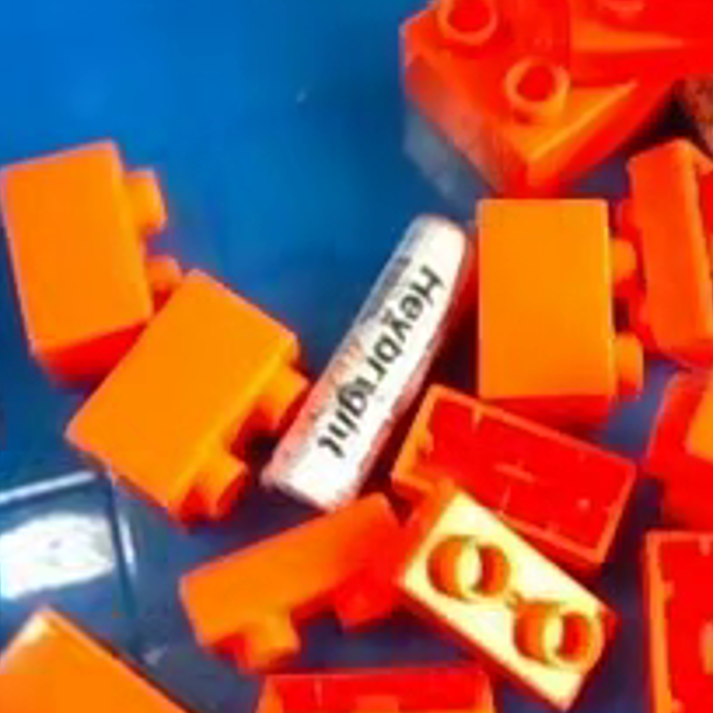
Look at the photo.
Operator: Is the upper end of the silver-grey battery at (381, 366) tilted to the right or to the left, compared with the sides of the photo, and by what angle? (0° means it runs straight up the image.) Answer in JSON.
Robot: {"direction": "right", "degrees": 30}
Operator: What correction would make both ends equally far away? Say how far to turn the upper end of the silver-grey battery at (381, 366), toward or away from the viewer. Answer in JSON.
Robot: {"turn": "toward", "degrees": 19}
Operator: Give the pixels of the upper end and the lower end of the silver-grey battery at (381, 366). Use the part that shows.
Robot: (460, 228) and (301, 503)
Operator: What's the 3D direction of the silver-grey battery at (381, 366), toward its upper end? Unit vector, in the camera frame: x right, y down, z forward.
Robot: (0.48, -0.82, 0.32)
